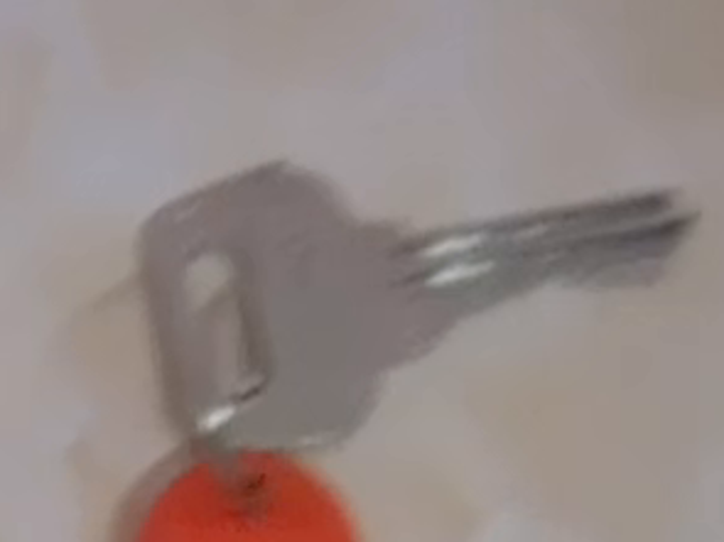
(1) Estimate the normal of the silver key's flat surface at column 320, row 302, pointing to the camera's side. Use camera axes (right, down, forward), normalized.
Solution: (0.31, -0.45, -0.84)
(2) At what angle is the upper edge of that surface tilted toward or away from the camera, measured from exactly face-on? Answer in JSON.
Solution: {"direction": "away", "degrees": 27}
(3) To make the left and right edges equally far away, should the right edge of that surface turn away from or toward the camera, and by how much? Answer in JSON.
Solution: {"turn": "toward", "degrees": 19}
